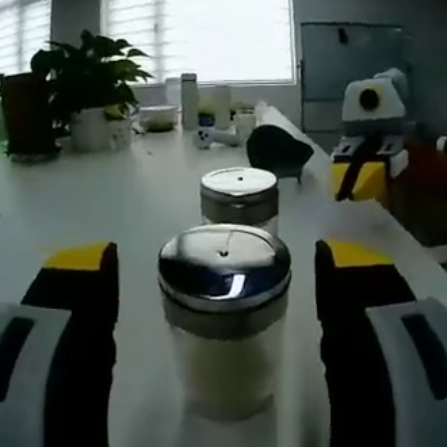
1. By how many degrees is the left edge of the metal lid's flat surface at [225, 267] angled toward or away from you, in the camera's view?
5° away
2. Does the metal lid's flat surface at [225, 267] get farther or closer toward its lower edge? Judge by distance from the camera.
closer
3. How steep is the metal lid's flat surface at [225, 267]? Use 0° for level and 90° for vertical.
7°
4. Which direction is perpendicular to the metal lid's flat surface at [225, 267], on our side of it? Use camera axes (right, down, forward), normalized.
[-0.06, -0.81, -0.58]
